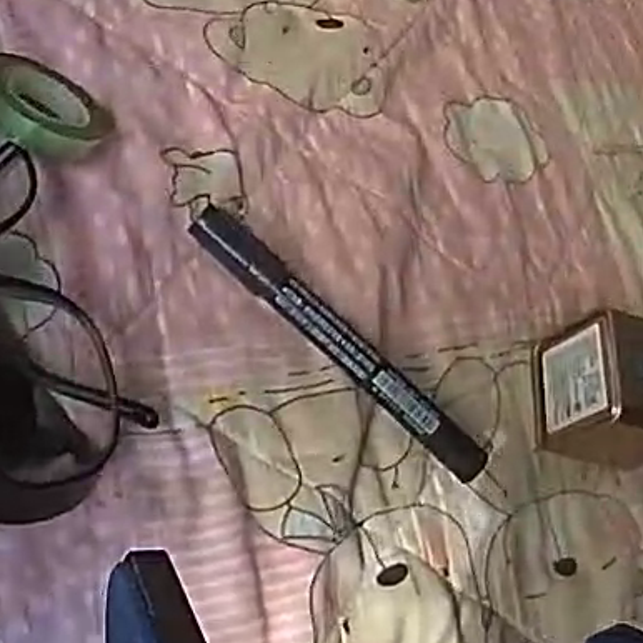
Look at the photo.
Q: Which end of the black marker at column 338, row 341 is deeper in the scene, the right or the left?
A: Right
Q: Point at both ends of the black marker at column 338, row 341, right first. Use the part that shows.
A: column 479, row 474 and column 191, row 211
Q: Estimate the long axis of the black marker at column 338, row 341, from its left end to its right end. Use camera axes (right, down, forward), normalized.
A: (0.74, 0.66, 0.12)
